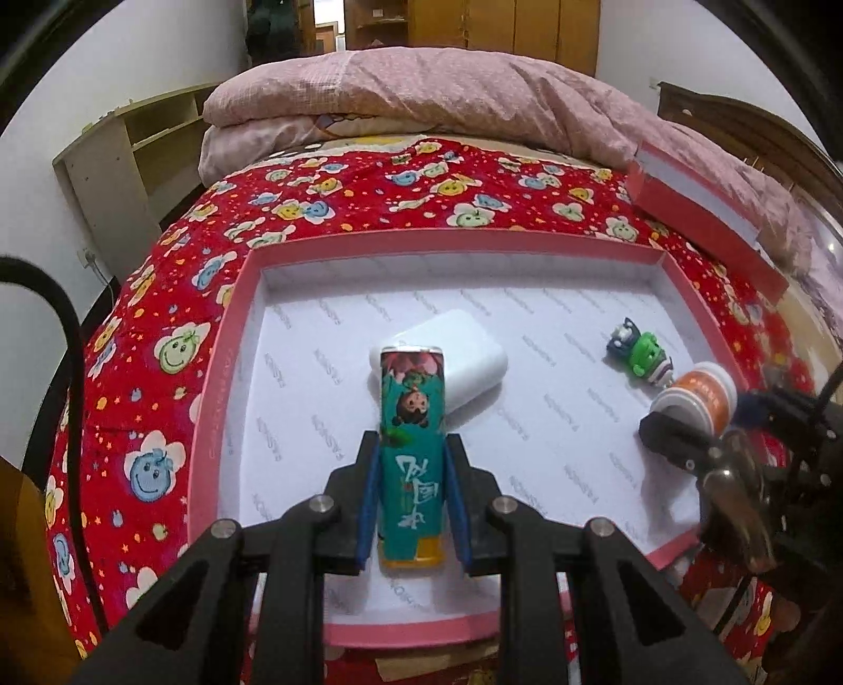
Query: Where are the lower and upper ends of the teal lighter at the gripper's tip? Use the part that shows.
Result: (409, 567) and (411, 345)
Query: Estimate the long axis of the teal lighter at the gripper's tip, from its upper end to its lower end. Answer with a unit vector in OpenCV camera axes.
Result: x=0.00, y=0.98, z=-0.22
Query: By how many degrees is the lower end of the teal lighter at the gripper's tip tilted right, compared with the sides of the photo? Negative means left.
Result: 0
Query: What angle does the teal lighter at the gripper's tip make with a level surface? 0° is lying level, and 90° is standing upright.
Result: 22°.
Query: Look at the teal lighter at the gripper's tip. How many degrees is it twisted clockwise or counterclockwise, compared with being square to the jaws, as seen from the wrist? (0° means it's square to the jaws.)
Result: 0°.
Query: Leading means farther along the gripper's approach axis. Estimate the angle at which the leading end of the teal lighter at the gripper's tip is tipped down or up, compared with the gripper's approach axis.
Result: Up by 65°.
